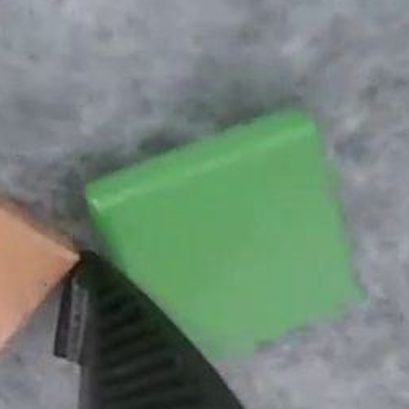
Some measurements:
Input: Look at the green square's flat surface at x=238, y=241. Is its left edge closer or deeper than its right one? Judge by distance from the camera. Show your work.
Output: Normal (right, down, forward): (0.34, 0.40, -0.85)
Result: Closer.
